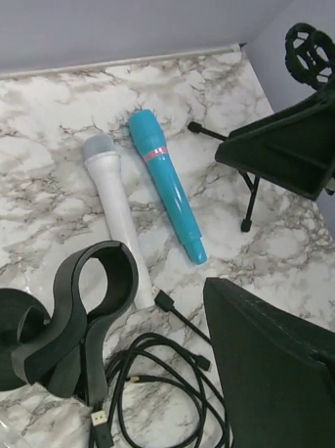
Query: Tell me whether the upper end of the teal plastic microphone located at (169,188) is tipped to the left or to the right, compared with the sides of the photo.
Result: Left.
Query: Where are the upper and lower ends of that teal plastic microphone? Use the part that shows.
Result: (137,112) and (201,263)
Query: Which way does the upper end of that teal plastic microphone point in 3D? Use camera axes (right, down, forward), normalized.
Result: [-0.39, -0.92, -0.05]
